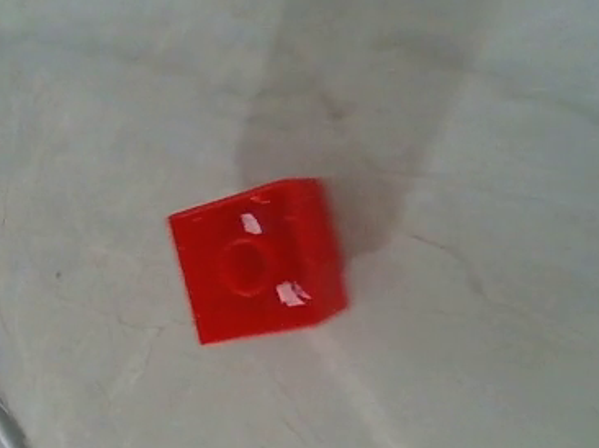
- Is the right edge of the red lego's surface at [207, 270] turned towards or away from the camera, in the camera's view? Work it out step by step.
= Normal (right, down, forward): x=-0.38, y=0.04, z=-0.93
Result: Towards.
